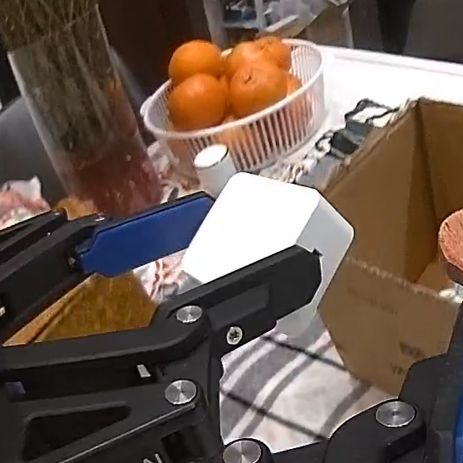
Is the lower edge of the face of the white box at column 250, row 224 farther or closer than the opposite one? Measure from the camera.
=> Closer.
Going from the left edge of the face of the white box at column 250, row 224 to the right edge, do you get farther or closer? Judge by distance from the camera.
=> Closer.
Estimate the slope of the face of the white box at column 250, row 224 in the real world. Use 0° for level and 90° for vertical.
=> 23 degrees.
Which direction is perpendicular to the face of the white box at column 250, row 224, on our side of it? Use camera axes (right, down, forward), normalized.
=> x=-0.66, y=-0.47, z=-0.59
